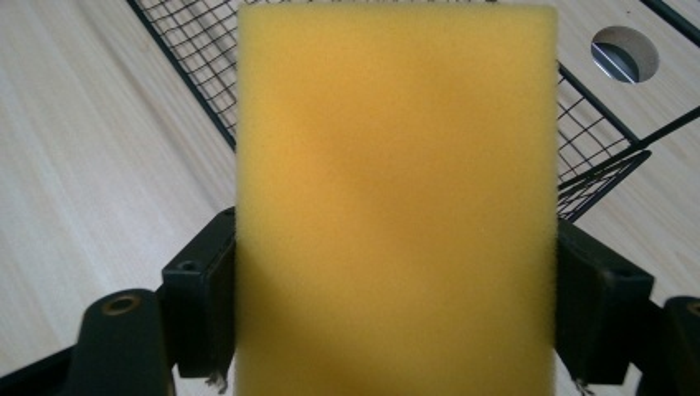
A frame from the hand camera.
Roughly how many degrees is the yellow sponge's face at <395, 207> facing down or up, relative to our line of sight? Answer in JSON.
{"direction": "down", "degrees": 5}
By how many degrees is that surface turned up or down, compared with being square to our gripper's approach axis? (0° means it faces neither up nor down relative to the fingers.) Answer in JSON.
{"direction": "up", "degrees": 15}
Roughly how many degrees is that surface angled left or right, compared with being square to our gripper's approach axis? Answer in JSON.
{"direction": "none", "degrees": 0}
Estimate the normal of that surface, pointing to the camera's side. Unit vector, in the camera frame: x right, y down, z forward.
(0.00, 0.05, -1.00)
